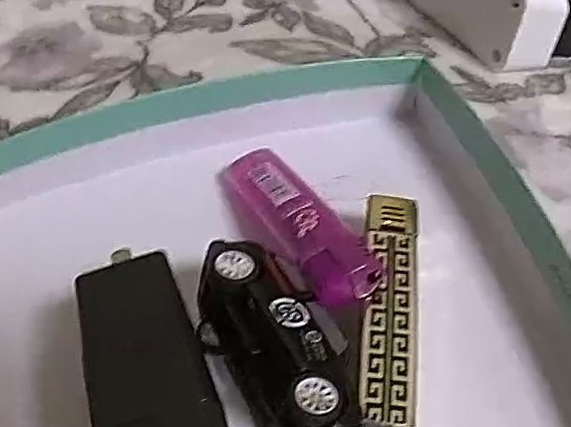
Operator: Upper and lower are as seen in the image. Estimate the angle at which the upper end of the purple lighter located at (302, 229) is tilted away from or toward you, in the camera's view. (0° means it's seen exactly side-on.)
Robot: 52 degrees away
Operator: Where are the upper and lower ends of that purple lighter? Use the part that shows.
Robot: (235, 159) and (367, 302)
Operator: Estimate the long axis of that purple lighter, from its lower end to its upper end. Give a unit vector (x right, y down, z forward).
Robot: (-0.41, -0.46, 0.79)
